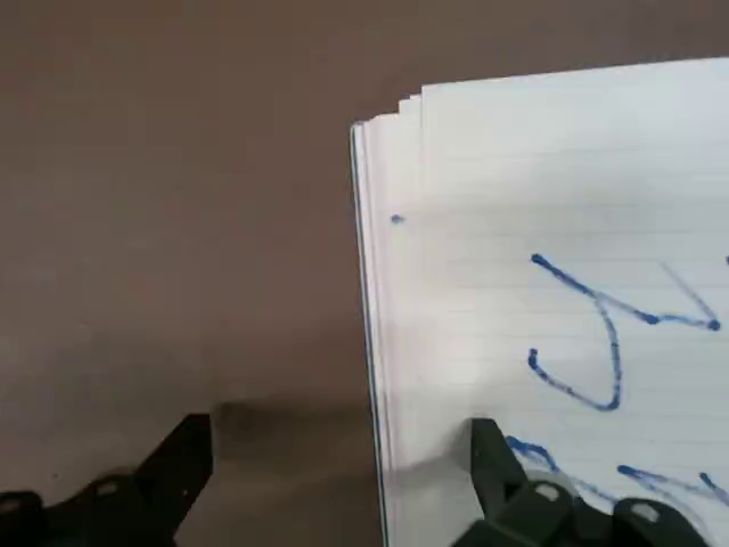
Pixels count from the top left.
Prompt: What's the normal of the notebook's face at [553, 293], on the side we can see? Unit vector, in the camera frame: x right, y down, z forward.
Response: [-0.11, 0.04, -0.99]

